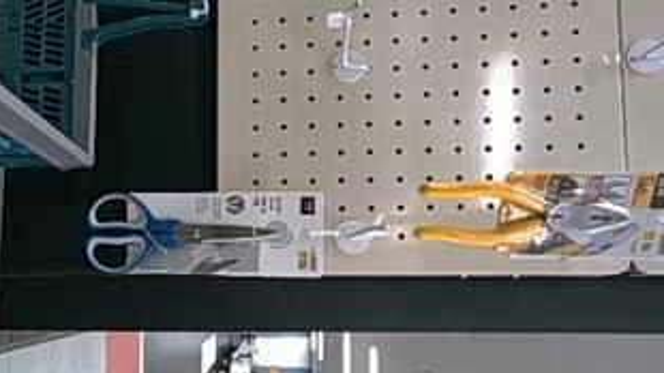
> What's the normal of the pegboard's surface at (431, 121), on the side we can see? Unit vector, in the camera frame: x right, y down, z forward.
[0.14, -0.21, -0.97]
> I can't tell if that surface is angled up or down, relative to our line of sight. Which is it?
up
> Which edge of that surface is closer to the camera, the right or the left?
left
